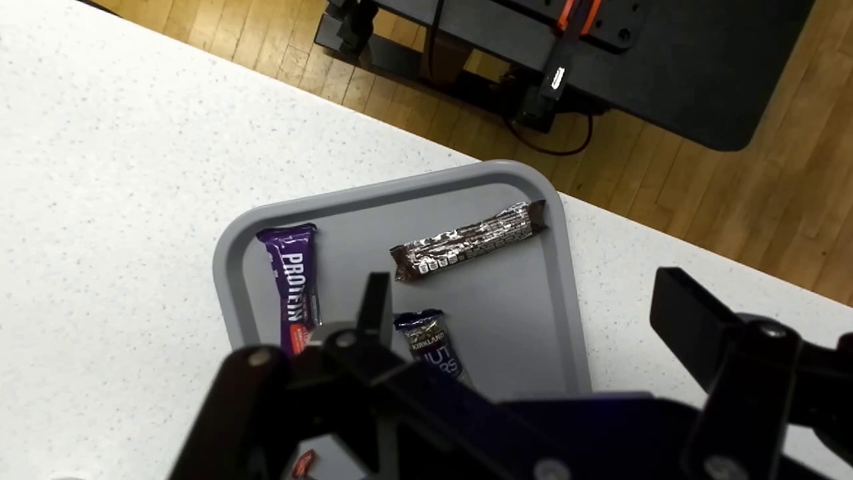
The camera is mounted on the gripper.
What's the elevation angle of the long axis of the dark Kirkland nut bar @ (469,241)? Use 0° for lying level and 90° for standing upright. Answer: 2°
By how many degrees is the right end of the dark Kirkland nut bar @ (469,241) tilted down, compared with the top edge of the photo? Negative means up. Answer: -20
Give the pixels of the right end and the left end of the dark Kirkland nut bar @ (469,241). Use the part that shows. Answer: (549,212) and (392,270)
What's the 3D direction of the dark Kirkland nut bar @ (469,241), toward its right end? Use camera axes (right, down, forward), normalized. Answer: x=0.94, y=-0.35, z=-0.04
